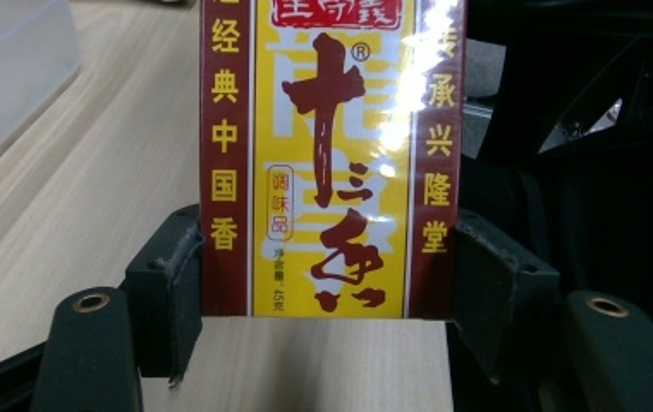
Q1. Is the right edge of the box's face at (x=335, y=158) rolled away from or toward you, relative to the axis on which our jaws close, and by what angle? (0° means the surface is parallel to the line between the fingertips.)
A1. 0 degrees

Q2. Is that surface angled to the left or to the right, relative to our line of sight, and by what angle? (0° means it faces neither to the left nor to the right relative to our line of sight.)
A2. right by 7 degrees

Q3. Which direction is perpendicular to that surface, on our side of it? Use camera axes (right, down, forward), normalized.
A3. (0.10, 0.07, -0.99)

